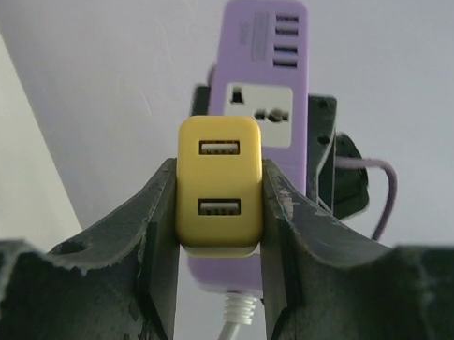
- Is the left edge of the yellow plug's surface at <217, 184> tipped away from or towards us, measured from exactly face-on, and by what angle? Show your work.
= Normal (right, down, forward): (0.01, -0.24, -0.97)
Result: away from us by 1°
